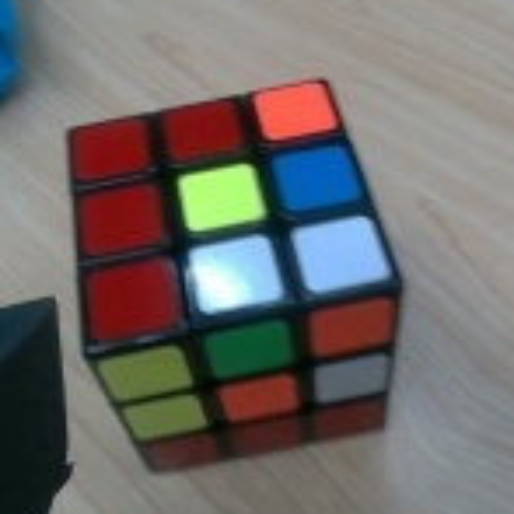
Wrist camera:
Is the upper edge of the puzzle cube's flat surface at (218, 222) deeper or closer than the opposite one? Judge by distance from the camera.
deeper

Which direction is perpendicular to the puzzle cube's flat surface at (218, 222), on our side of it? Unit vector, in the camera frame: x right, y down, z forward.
(-0.10, -0.59, -0.80)

